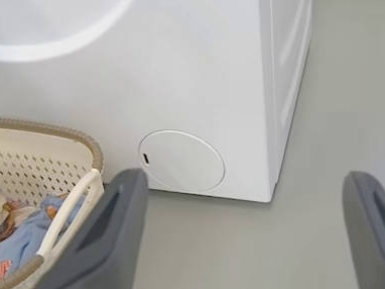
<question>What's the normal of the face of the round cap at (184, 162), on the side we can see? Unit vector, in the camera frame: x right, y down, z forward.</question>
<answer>(-0.30, 0.68, -0.67)</answer>
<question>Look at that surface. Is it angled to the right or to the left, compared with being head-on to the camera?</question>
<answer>left</answer>
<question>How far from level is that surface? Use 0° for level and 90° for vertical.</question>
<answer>89 degrees</answer>
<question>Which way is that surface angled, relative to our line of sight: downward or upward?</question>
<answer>down</answer>
